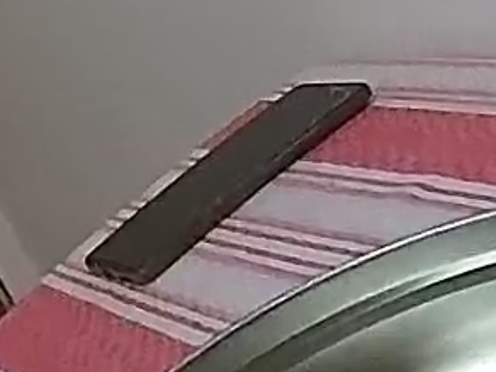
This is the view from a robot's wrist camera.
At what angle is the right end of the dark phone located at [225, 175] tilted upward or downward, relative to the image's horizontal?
upward by 39 degrees
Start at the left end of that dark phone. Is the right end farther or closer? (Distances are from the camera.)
farther
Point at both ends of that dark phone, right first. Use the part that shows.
[360, 74] and [97, 285]
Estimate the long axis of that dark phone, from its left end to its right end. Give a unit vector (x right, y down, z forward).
(0.73, -0.57, 0.38)
